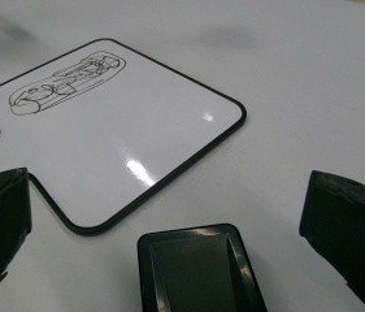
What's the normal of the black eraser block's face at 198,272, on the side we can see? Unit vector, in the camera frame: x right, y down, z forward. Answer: [0.00, -0.67, -0.74]
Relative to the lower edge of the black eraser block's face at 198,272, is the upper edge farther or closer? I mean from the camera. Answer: Farther
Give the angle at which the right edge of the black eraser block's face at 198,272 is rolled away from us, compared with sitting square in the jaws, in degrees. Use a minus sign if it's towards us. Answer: -8
